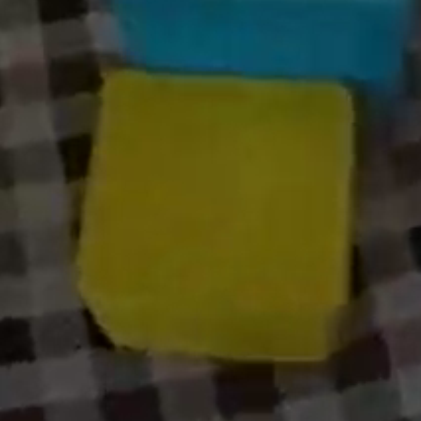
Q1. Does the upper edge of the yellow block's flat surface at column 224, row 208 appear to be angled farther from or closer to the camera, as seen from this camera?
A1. Farther from the camera

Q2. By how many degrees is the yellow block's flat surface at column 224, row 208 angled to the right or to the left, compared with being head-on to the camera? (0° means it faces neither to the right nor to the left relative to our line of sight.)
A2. To the left by 4°

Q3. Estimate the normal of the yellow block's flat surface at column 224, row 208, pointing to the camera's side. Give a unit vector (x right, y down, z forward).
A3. x=-0.07, y=-0.30, z=-0.95

